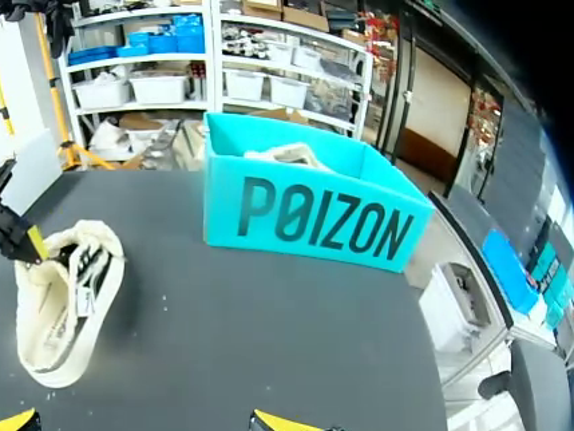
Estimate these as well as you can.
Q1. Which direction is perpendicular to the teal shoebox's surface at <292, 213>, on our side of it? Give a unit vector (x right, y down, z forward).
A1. [0.18, 0.52, -0.83]

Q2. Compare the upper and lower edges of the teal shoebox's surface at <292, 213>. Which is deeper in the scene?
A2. The lower edge

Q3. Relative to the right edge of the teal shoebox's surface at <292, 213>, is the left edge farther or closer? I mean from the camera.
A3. Closer

